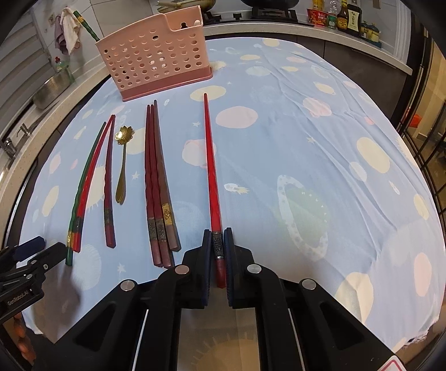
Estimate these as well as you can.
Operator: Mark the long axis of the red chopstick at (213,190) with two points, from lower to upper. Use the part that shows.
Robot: (222,288) and (205,93)
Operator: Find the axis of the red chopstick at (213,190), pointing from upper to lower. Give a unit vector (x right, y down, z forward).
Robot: [0.10, 0.83, -0.55]
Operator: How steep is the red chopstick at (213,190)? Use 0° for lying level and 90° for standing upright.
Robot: 1 deg
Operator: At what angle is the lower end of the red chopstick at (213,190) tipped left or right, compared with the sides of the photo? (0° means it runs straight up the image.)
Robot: 5 deg right
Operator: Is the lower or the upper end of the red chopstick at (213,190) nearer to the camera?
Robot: the lower end
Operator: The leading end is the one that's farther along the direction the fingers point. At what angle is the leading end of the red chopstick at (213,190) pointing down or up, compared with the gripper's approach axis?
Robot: 43 deg up
